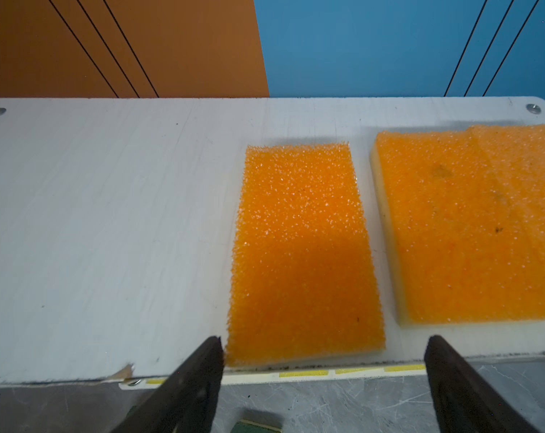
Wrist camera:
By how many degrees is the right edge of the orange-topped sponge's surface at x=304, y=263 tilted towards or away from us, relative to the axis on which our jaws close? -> 1 degree away
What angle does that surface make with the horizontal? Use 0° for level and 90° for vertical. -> 1 degree
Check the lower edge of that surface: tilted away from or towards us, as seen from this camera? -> Towards
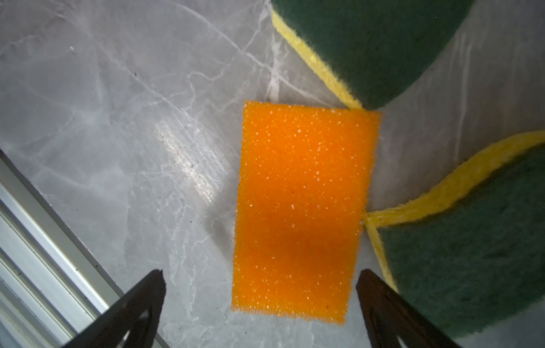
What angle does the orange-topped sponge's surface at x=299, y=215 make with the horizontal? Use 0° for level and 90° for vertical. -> 1 degree
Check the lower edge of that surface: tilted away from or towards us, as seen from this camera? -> Away
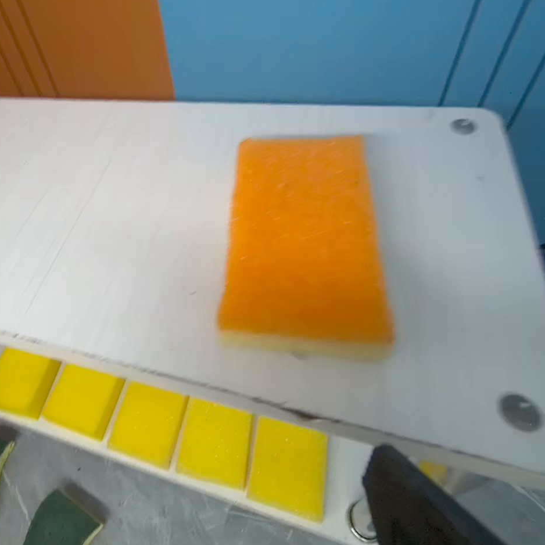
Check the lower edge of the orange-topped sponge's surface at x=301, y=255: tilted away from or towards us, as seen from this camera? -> Towards
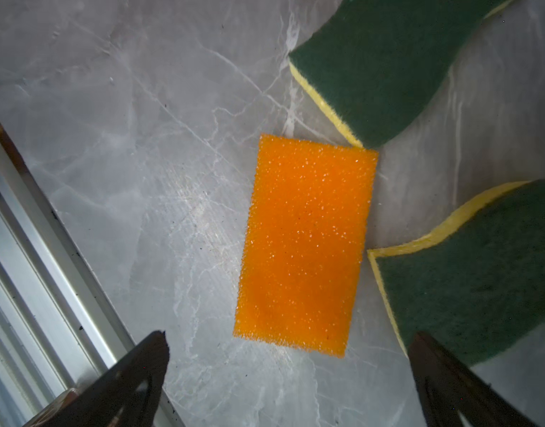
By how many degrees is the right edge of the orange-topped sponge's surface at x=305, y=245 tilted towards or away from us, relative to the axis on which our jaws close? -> 5 degrees towards
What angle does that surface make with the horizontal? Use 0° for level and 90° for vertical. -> 2 degrees
